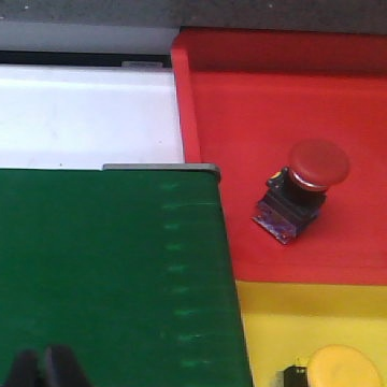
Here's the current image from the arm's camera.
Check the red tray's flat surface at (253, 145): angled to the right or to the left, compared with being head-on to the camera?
Right
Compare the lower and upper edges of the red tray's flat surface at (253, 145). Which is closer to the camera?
Lower
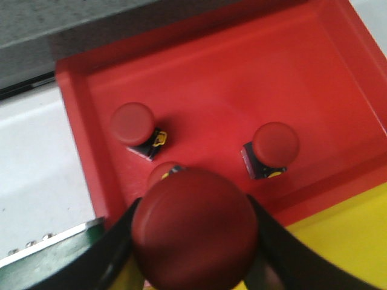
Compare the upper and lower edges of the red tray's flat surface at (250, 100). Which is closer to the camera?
Lower
